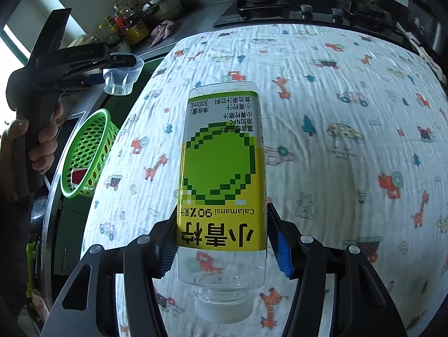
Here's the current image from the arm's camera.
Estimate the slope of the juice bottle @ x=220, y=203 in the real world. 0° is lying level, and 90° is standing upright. 11 deg
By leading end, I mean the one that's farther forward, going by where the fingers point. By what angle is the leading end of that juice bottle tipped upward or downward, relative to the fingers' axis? Upward by 61 deg
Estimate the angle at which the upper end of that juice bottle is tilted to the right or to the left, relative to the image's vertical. To the left by 1 deg
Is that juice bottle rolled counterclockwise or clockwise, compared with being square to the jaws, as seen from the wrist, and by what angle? Counterclockwise by 1 deg
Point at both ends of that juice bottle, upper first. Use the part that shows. x=219, y=81 and x=222, y=323
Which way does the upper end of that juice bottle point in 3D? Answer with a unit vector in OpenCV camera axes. [-0.01, -0.98, 0.21]
